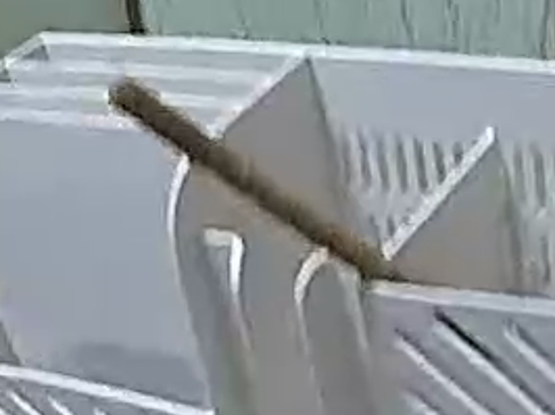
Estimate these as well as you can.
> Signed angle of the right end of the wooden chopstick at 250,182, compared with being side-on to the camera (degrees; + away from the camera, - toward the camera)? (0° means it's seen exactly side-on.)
27
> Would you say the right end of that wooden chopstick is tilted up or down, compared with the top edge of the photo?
down
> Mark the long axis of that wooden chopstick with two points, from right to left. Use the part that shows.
390,277 and 112,86
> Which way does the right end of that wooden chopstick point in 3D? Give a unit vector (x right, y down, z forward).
(0.73, 0.49, 0.47)
